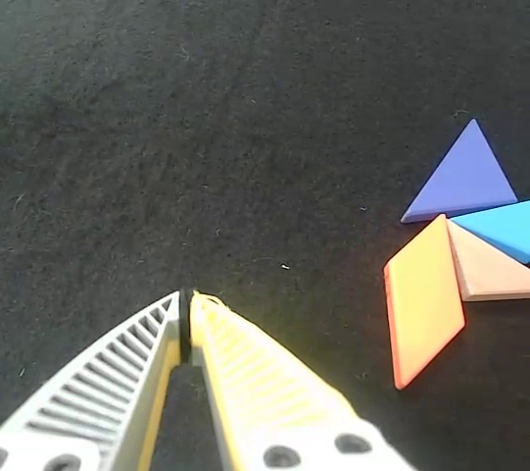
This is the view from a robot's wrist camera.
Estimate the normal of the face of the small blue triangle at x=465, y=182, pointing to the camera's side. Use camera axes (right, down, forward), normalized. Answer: x=-0.05, y=-0.47, z=-0.88
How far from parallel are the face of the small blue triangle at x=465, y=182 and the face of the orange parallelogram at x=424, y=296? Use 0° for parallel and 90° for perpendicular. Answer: 5 degrees
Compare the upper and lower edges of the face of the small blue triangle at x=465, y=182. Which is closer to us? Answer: lower
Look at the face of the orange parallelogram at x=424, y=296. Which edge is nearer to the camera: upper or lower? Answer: lower
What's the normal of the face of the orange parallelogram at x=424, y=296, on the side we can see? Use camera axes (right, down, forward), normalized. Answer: x=0.03, y=-0.47, z=-0.88
